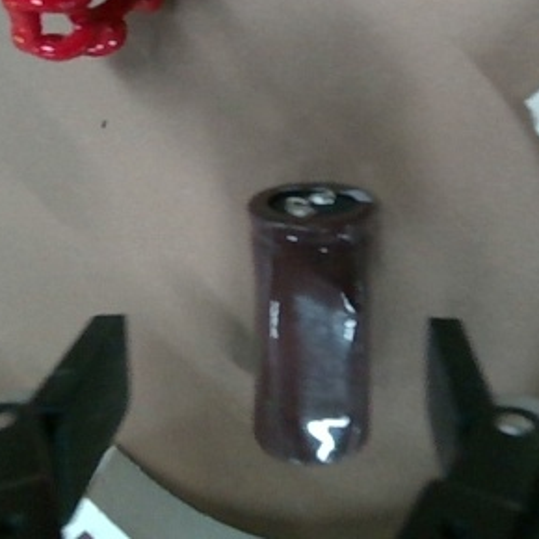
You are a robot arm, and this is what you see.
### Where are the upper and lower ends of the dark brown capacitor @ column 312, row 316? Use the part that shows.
column 308, row 184 and column 315, row 463

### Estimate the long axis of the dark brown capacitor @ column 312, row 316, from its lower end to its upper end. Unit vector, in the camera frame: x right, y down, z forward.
(-0.04, -0.93, -0.36)

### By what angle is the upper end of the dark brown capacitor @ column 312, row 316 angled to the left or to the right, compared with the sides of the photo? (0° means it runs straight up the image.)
1 degree left.

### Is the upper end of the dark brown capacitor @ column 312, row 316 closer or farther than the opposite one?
Closer.

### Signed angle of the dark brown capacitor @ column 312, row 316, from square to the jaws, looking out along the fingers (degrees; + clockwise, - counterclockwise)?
0

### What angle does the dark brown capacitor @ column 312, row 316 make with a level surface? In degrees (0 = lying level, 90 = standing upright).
3 degrees.

